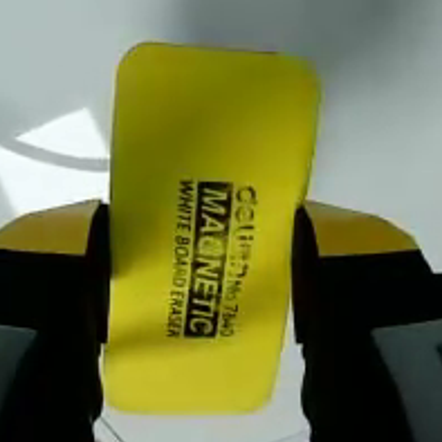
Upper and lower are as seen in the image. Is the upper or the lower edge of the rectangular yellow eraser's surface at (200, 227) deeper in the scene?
lower
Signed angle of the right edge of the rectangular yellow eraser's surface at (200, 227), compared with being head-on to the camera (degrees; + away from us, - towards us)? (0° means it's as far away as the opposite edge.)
3
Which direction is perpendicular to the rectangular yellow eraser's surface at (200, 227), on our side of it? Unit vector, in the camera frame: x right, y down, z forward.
x=0.09, y=0.35, z=-0.93
